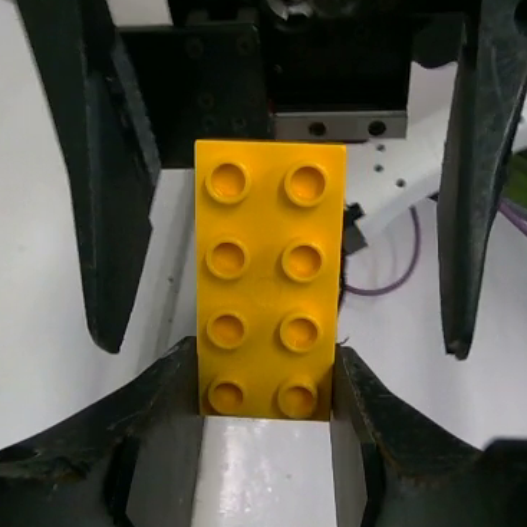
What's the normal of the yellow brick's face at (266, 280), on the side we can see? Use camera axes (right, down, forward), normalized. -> x=-0.05, y=0.16, z=-0.99
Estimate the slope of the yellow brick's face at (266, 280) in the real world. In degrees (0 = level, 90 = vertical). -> 53 degrees
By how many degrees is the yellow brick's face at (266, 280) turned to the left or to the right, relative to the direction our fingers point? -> 0 degrees
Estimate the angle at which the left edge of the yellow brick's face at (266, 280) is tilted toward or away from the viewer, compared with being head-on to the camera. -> 3 degrees away from the viewer
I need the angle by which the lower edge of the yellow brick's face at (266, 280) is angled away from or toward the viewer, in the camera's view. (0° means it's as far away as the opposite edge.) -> 11 degrees away from the viewer
